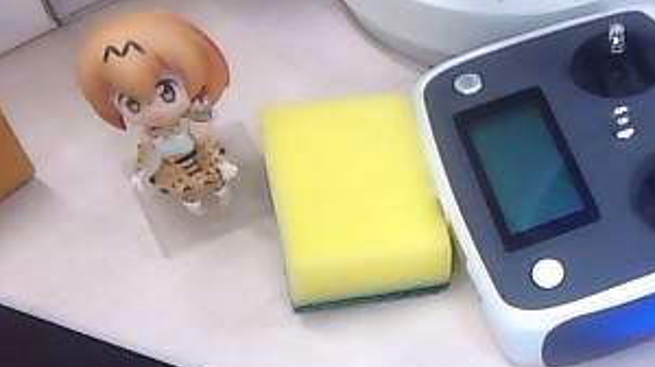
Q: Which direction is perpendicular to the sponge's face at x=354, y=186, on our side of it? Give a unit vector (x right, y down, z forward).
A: (-0.12, -0.64, -0.76)
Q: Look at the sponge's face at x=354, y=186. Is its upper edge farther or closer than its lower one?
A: Farther.
